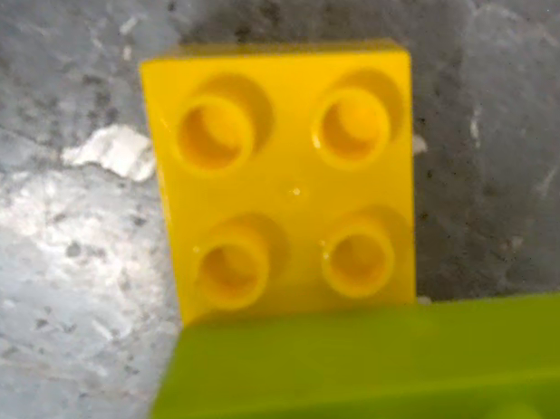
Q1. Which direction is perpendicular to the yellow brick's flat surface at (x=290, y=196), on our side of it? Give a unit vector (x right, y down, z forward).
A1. x=-0.02, y=0.35, z=-0.94

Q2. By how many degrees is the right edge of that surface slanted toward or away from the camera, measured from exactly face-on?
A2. 0 deg

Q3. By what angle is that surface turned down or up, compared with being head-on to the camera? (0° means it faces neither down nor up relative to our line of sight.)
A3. 20 deg down

